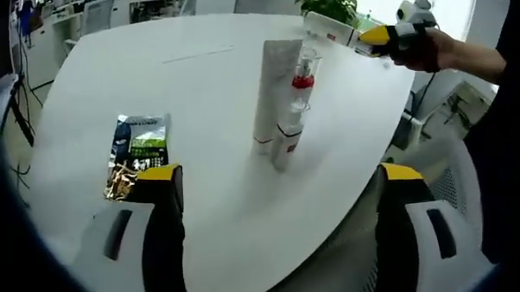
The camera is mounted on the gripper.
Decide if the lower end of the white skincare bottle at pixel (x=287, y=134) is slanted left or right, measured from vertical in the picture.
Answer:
left
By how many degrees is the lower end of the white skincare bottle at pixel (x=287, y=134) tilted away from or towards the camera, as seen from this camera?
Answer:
42 degrees away from the camera
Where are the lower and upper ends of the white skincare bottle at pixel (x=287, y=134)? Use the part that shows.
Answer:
(x=276, y=170) and (x=297, y=97)
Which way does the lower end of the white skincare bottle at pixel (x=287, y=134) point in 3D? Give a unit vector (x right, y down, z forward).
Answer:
(-0.12, 0.69, 0.71)
